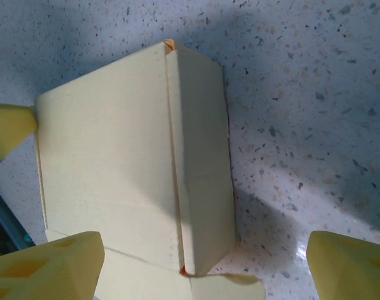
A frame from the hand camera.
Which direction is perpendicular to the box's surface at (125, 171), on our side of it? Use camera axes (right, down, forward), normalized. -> [-0.62, 0.07, -0.78]
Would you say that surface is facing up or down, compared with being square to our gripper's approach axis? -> Up
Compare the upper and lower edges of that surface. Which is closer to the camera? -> Upper
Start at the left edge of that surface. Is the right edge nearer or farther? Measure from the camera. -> Nearer
